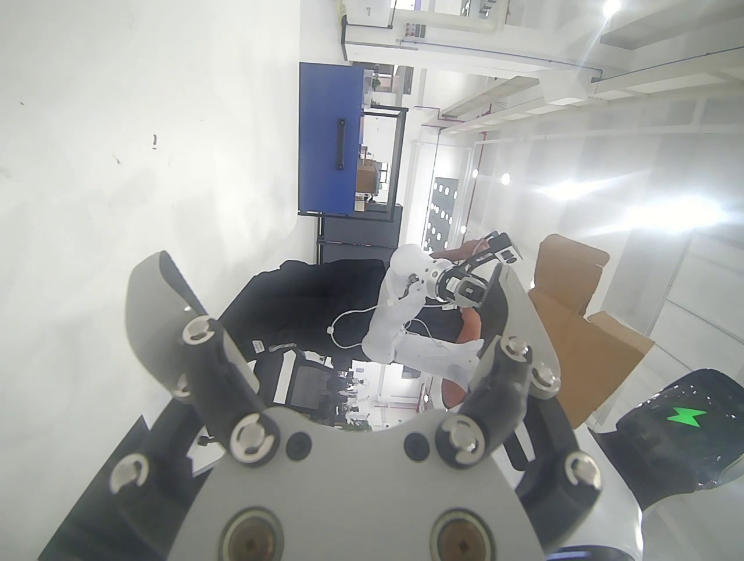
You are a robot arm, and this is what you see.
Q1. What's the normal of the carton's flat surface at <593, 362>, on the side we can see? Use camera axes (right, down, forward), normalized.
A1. [-0.74, -0.30, -0.60]

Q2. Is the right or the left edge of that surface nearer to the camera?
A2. Right

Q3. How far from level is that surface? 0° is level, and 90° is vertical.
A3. 39°

